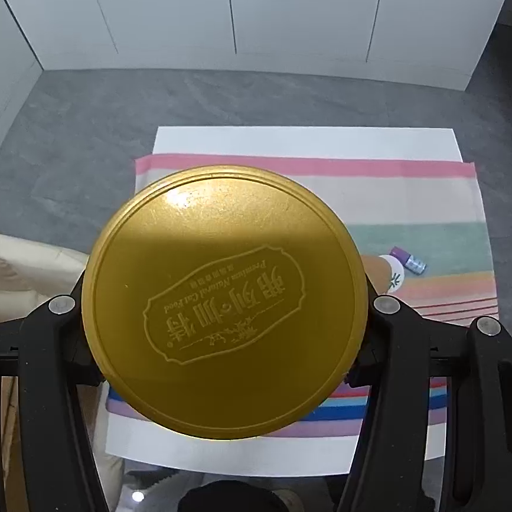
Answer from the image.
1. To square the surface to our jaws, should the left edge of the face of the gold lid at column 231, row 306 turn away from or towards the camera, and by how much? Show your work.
Normal (right, down, forward): x=0.06, y=0.01, z=-1.00
Line between the fingertips: x=0.99, y=-0.01, z=0.11
Result: turn it 2° towards the camera
